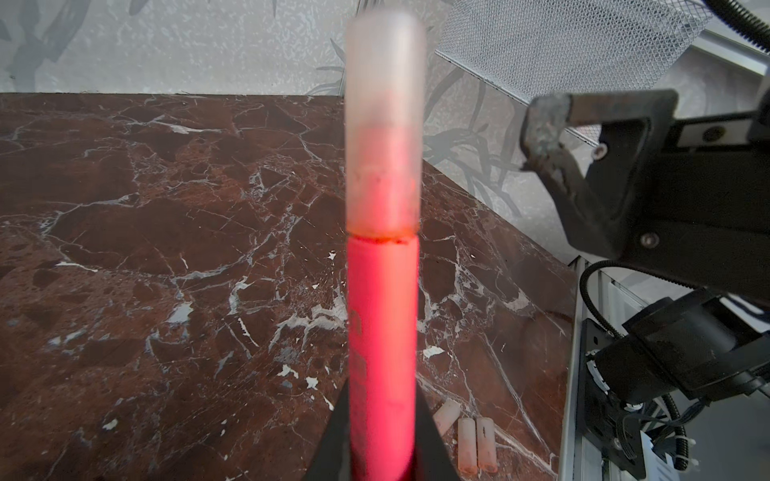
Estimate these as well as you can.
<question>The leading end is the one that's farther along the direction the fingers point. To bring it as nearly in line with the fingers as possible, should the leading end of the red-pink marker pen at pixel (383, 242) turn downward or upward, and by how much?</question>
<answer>turn it 74 deg down</answer>
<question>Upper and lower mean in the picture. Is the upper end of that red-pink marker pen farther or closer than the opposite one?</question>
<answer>closer</answer>
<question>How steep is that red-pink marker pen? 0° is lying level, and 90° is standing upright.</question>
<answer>53 deg</answer>
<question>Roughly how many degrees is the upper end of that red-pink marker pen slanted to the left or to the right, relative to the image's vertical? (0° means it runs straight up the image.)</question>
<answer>0 deg</answer>
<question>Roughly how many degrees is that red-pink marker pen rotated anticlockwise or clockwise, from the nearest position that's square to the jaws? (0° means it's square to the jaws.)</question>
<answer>0 deg</answer>
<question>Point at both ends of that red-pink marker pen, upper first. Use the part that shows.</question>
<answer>(382, 8) and (384, 480)</answer>
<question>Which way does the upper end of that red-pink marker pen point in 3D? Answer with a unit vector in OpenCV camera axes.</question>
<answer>[0.00, -0.98, -0.19]</answer>
